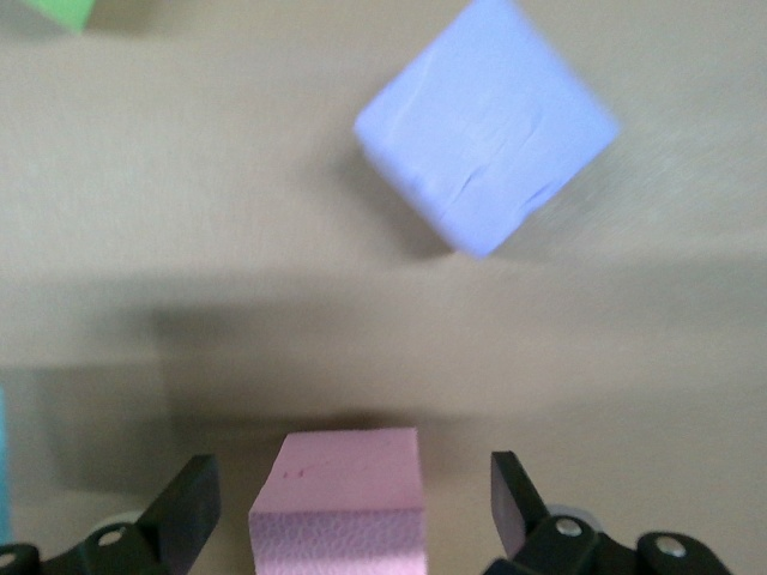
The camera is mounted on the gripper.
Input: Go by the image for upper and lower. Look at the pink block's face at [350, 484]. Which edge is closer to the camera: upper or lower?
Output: Lower.
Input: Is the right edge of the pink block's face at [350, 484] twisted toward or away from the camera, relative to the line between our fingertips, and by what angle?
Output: 1° toward.
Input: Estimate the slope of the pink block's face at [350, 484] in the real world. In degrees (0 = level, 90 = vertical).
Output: 90°.
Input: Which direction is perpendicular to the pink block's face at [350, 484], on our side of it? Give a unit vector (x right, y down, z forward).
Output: [-0.03, -0.99, -0.11]
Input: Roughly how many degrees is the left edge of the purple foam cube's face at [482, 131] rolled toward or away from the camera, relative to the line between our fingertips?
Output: 5° away.
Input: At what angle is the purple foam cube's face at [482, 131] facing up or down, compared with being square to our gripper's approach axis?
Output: 1° down.
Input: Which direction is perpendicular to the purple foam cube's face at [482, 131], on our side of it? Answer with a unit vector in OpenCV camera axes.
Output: [-0.08, 0.12, -0.99]
